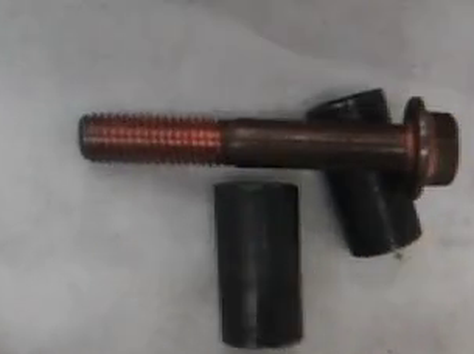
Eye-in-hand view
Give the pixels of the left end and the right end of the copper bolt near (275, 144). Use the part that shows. (79, 136) and (459, 151)
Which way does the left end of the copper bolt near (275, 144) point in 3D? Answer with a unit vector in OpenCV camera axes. x=-1.00, y=-0.01, z=-0.03
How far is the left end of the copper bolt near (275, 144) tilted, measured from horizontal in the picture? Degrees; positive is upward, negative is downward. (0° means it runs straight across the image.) 2
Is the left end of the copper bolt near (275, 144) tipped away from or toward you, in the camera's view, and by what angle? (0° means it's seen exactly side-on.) 5° toward
